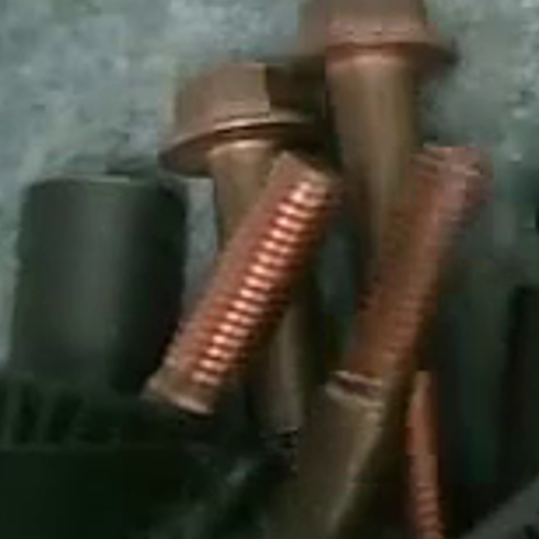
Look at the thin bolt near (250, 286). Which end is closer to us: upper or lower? the upper end
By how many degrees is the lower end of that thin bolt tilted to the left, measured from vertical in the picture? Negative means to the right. 30
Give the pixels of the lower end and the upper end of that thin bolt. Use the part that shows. (178, 410) and (318, 167)
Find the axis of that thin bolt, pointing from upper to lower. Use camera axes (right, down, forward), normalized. (-0.45, 0.87, 0.19)
